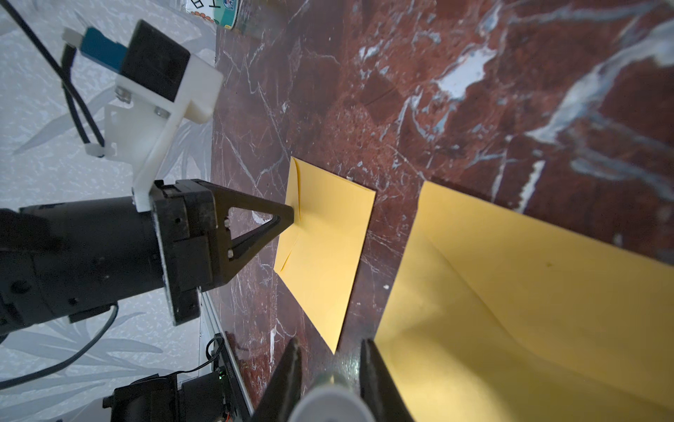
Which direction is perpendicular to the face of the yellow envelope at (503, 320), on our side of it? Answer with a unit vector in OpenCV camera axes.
[-0.79, -0.01, -0.62]
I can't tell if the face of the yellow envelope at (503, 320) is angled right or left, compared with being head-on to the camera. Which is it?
left
